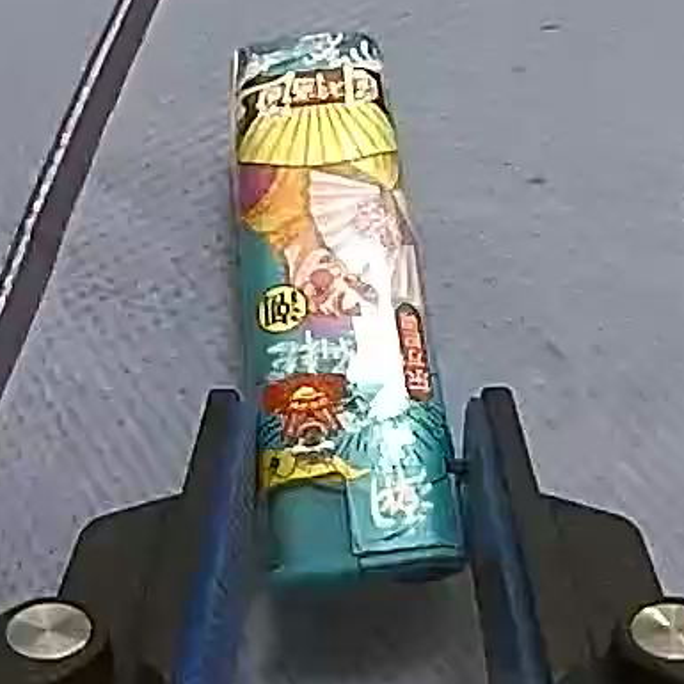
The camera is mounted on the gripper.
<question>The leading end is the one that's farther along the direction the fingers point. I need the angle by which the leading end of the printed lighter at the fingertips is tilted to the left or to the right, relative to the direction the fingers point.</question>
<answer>8° to the left</answer>
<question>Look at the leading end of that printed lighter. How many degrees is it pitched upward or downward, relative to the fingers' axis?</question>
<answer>37° upward</answer>
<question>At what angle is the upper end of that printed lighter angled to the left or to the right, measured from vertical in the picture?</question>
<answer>7° to the left</answer>
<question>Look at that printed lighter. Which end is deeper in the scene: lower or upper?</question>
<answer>the upper end</answer>
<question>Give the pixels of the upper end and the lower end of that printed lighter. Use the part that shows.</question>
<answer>x=302, y=36 and x=368, y=584</answer>
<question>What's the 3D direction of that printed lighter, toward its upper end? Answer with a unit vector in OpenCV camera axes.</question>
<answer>(-0.11, -0.88, 0.46)</answer>
